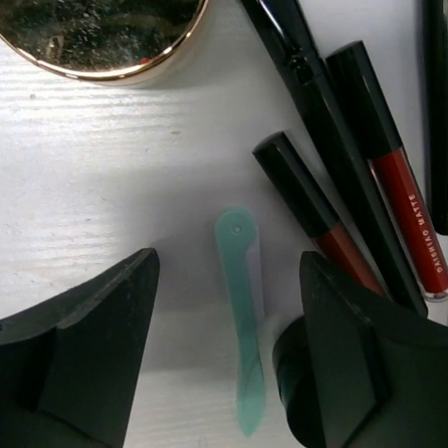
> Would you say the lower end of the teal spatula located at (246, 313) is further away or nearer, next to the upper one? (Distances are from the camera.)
further away
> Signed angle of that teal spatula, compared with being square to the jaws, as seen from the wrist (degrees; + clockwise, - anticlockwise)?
-5
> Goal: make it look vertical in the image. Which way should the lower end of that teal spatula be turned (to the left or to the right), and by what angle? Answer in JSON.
{"turn": "left", "degrees": 4}
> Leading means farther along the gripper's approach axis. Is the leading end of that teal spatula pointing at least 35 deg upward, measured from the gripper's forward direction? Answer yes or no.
yes
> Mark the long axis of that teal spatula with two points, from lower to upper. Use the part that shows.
(255, 434) and (237, 207)
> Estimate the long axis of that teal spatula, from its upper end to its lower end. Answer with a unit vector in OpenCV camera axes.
[0.08, 0.95, 0.30]
